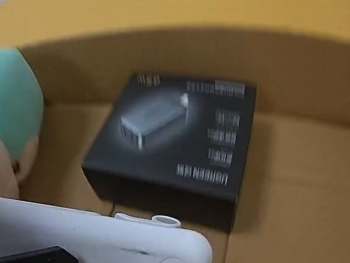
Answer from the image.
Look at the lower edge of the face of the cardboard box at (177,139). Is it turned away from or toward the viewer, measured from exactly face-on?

toward

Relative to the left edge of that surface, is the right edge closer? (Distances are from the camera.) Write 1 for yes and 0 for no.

1

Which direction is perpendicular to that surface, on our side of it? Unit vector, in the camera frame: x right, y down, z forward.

(-0.12, -0.66, -0.74)

